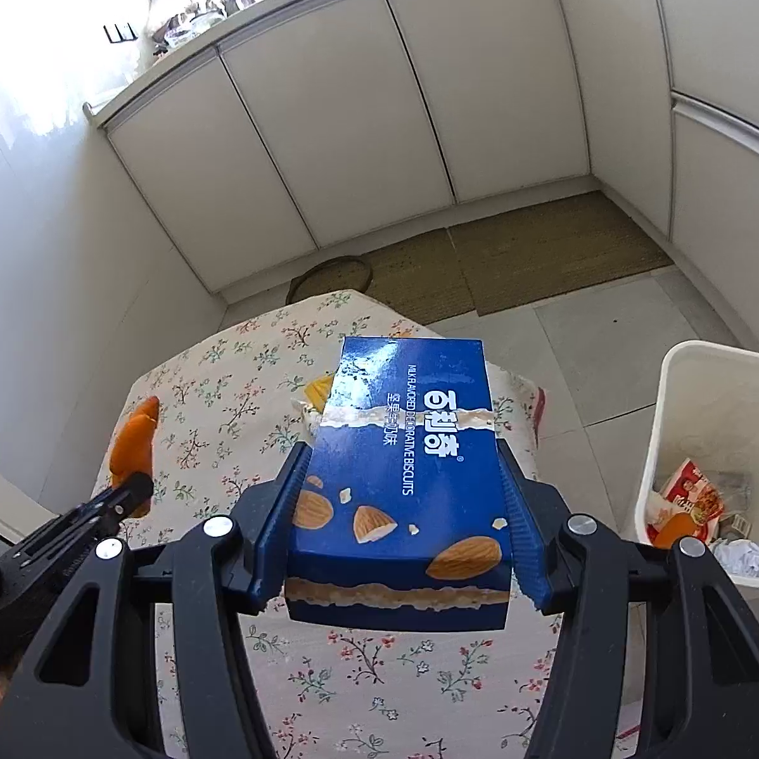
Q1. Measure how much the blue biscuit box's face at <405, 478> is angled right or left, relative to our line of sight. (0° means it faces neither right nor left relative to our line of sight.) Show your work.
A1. Normal (right, down, forward): x=-0.05, y=-0.75, z=-0.66
Result: 0°

